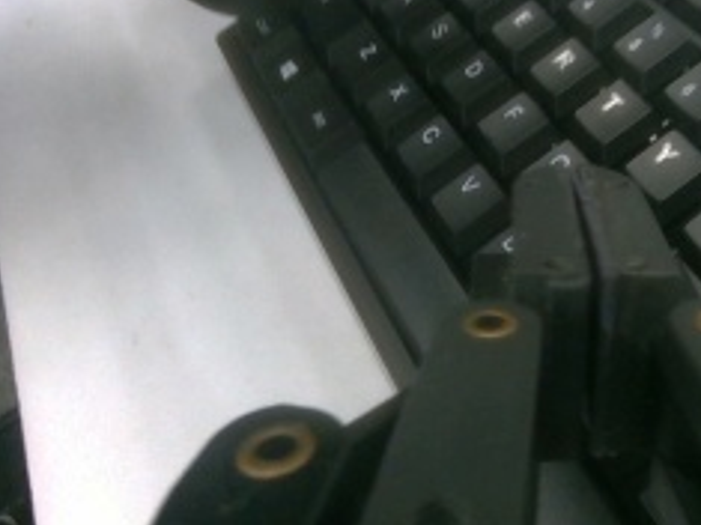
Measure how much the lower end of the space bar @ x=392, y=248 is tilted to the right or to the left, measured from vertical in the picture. 30 deg to the right
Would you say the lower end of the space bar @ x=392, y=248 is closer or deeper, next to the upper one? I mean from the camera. closer
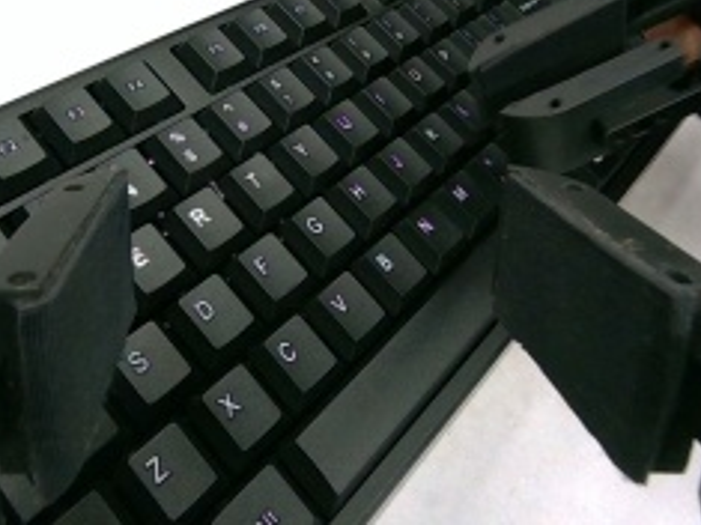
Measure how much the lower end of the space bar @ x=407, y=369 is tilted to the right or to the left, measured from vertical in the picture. 40 deg to the left
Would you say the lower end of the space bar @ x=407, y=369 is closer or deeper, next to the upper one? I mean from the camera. closer
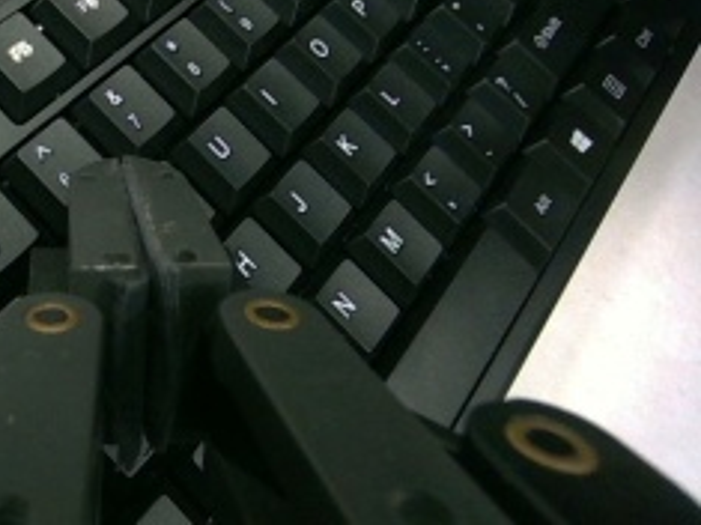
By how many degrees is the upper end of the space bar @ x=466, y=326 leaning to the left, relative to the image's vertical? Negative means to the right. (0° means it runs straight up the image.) -30
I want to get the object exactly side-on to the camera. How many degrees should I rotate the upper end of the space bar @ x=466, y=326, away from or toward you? turn it 34 deg toward me
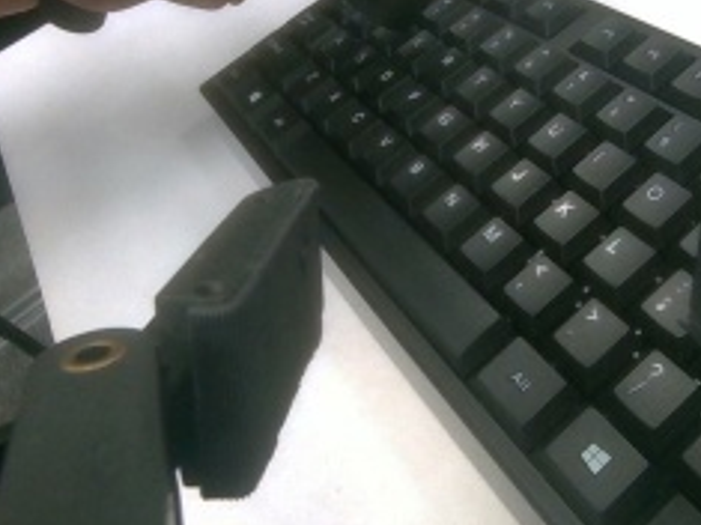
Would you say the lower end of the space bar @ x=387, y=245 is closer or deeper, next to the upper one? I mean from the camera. closer
